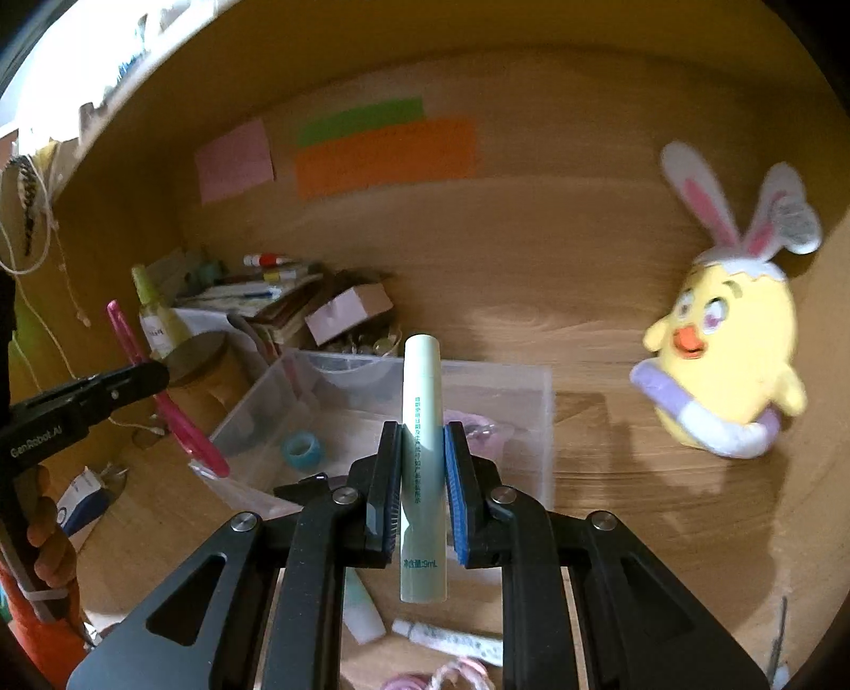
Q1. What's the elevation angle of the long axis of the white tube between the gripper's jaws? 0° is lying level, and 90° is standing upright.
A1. 21°

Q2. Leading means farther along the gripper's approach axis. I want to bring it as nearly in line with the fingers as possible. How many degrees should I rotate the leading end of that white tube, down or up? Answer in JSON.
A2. {"turn": "down", "degrees": 41}

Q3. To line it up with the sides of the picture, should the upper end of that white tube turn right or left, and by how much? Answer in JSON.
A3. {"turn": "right", "degrees": 1}

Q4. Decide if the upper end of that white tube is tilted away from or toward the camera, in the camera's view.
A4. away

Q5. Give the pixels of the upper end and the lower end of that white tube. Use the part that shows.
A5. [421, 335] and [424, 603]

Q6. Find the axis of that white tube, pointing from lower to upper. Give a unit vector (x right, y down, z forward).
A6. [-0.02, -0.81, 0.58]

